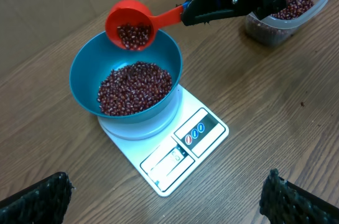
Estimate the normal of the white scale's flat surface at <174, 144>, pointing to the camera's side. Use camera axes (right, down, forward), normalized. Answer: x=-0.02, y=-0.37, z=-0.93
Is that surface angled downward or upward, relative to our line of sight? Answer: up
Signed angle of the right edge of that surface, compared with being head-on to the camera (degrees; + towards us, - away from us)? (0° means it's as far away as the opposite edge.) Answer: 0
